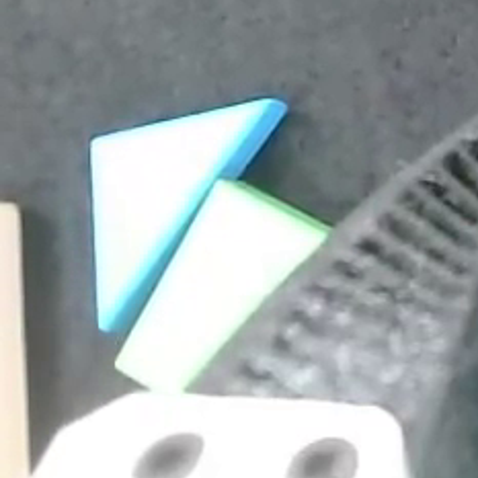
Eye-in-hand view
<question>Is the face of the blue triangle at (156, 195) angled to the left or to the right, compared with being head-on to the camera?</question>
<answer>left</answer>
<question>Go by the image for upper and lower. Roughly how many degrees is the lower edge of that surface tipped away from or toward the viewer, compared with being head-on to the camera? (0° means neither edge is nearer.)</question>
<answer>4 degrees toward</answer>
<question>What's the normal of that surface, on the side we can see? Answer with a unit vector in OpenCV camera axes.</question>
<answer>(-0.45, -0.01, -0.90)</answer>
